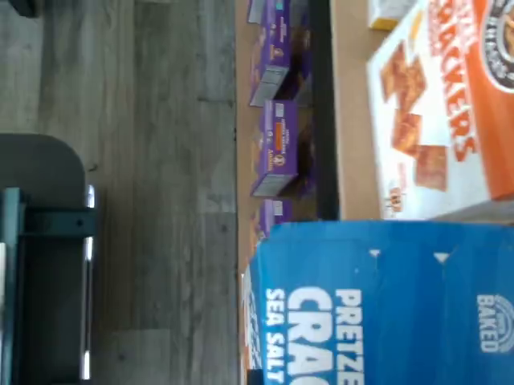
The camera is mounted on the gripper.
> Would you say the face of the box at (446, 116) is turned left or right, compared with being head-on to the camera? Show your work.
Normal (right, down, forward): [-0.99, 0.04, -0.16]
Result: Left
